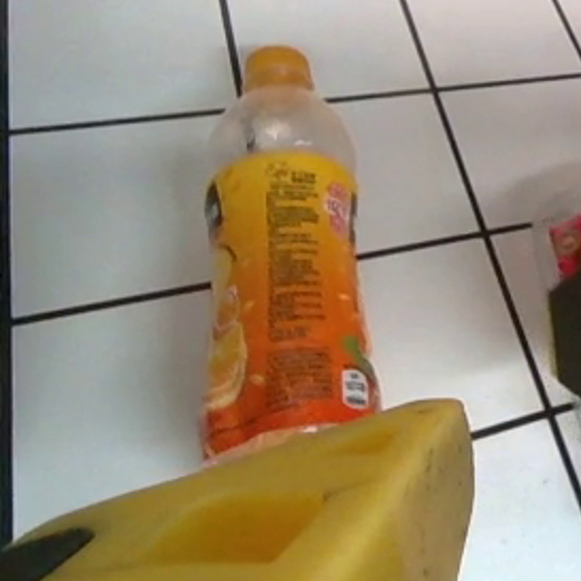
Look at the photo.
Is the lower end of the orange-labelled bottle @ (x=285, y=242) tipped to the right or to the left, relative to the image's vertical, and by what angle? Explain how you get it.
Ends: lower (x=290, y=447); upper (x=282, y=45)
Result: right by 1 degree
